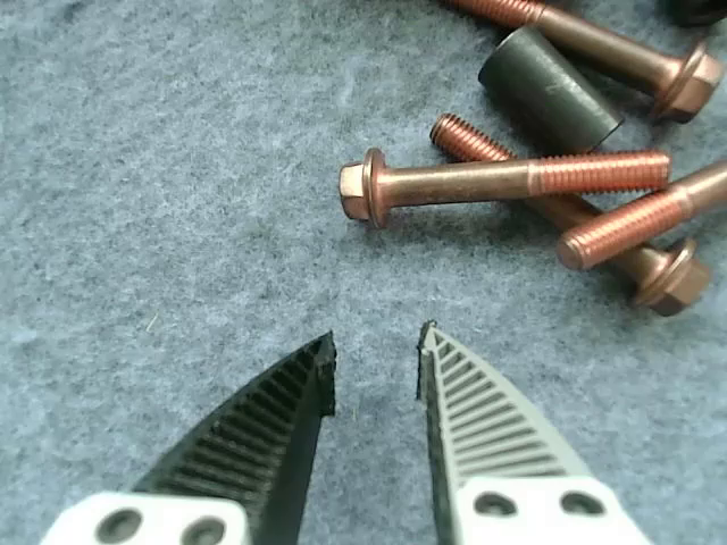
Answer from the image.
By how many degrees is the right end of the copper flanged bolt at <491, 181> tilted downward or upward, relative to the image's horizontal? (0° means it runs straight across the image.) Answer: Upward by 4 deg
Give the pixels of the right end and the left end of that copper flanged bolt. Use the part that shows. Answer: <669, 170> and <340, 191>
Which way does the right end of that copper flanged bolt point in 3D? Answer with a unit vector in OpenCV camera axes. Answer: x=0.97, y=-0.03, z=-0.22
